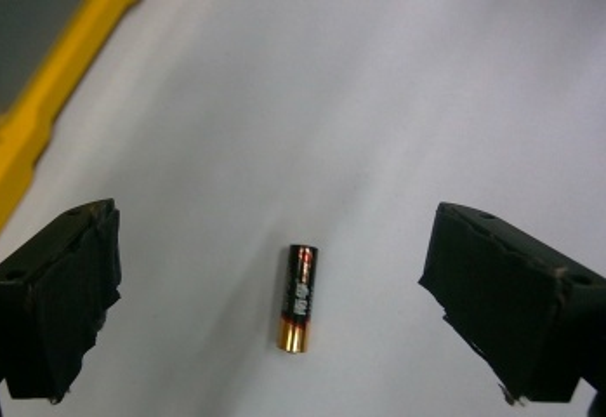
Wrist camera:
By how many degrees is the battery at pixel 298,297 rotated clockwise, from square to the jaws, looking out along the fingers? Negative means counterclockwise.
8
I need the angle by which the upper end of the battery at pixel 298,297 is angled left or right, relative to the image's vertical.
right by 7°
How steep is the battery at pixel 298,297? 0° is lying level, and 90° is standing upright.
2°
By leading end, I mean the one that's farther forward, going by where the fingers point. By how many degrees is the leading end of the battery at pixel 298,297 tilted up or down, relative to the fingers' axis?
up by 66°
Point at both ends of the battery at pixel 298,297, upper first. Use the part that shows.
304,245 and 291,352
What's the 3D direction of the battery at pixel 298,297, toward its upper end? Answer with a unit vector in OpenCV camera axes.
x=0.11, y=-0.98, z=0.14
